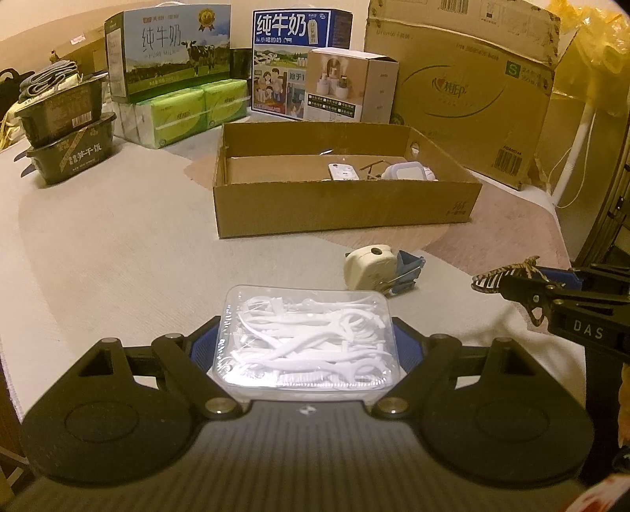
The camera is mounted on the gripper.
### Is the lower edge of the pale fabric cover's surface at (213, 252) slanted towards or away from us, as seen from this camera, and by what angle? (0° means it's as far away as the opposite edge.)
49 deg towards

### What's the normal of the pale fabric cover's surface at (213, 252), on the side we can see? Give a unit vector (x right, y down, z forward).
[0.09, -0.74, -0.67]

